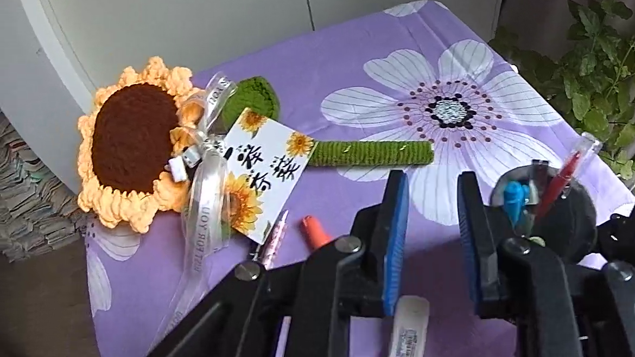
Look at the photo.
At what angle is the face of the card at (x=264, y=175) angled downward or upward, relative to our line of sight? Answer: up by 22°
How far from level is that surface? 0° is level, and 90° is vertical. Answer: 10°
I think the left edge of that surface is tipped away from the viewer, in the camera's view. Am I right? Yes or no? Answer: yes
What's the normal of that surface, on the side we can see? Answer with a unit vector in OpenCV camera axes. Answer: [-0.15, -0.35, -0.92]
